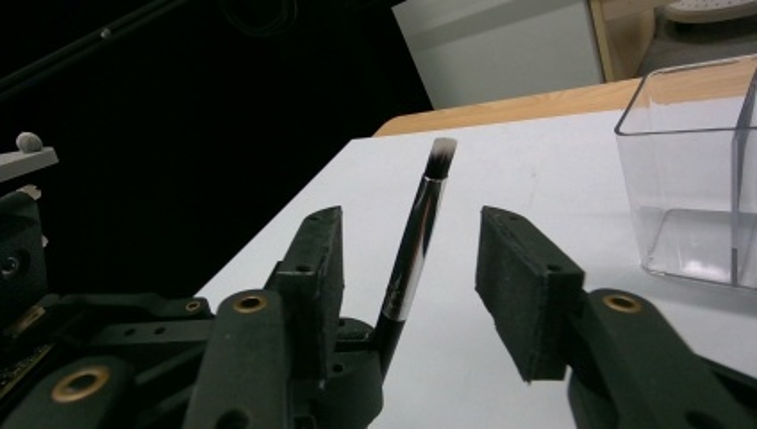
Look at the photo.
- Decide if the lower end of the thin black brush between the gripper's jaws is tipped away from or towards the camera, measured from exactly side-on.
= away
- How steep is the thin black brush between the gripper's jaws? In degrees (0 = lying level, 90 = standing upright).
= 48 deg
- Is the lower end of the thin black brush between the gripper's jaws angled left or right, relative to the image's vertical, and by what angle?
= 17 deg left
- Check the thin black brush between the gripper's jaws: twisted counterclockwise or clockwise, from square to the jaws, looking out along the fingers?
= clockwise
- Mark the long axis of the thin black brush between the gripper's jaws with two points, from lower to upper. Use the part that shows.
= (375,373) and (447,137)
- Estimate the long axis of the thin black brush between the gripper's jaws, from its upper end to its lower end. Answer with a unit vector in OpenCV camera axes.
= [-0.23, 0.89, 0.38]
